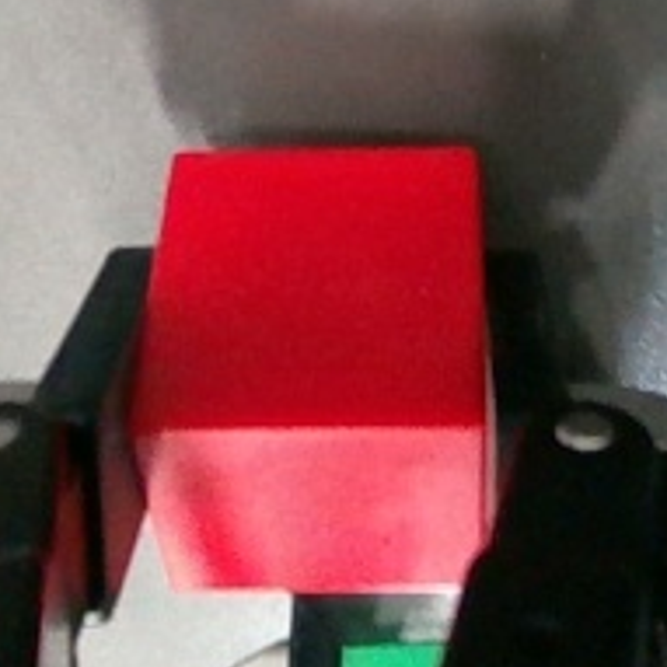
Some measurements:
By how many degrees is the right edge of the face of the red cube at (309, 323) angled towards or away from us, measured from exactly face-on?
3 degrees towards.
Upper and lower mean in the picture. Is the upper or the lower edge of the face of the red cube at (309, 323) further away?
Upper.
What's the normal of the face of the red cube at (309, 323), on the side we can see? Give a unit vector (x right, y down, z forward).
x=-0.04, y=-0.52, z=-0.85
